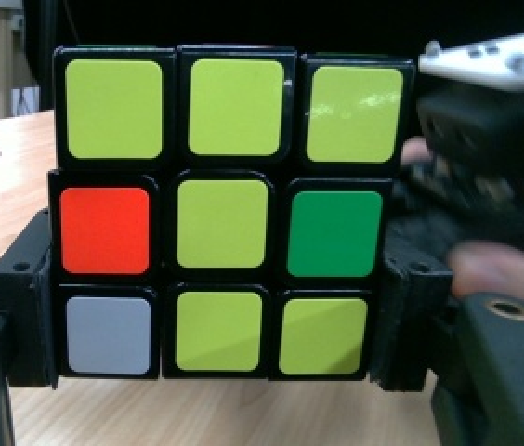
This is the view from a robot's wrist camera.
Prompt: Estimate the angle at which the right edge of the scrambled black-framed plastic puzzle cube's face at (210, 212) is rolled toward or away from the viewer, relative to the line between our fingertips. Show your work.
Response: Normal (right, down, forward): [0.23, 0.26, -0.94]
Line between the fingertips: [0.97, 0.00, 0.25]
Result: 1 degree toward.

